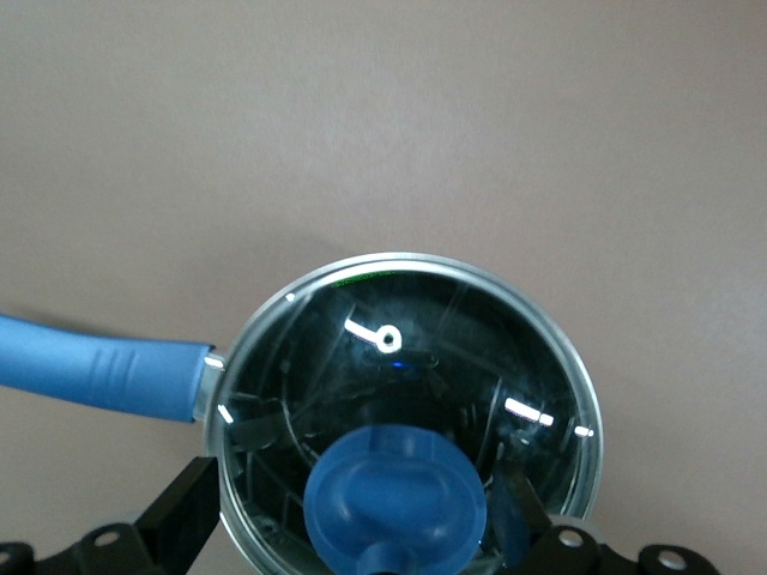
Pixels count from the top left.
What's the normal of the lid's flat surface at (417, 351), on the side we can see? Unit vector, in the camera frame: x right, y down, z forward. x=-0.07, y=0.11, z=-0.99
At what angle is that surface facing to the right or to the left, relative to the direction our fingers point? to the left by 4°
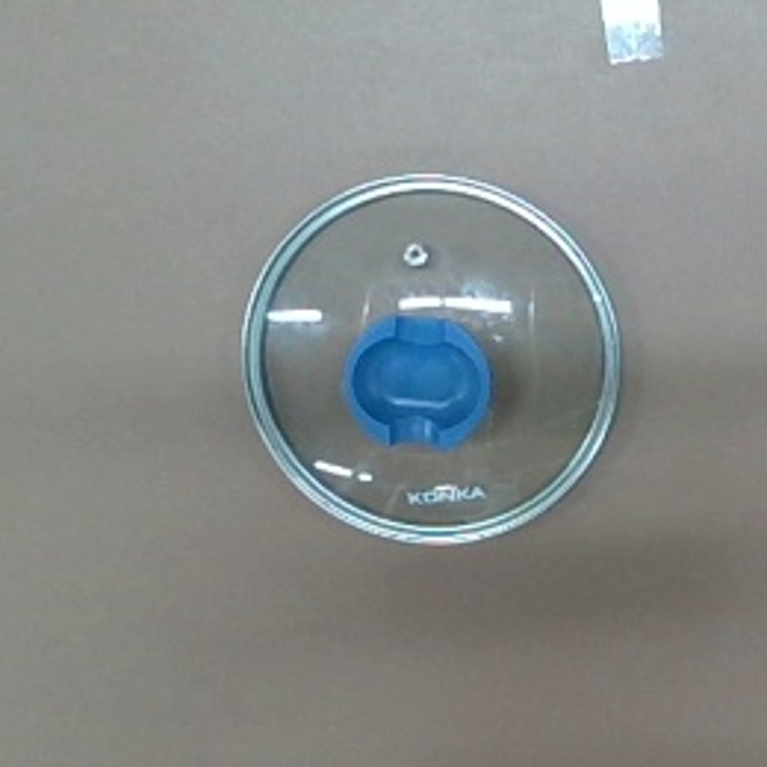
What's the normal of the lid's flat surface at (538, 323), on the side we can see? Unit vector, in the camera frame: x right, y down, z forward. x=-0.16, y=0.19, z=-0.97
